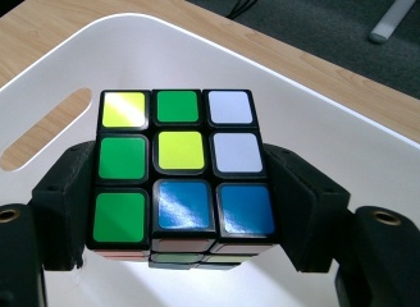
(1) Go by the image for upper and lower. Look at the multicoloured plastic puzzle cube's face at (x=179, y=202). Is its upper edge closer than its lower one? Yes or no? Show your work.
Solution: Normal (right, down, forward): (0.15, -0.46, -0.87)
Result: no
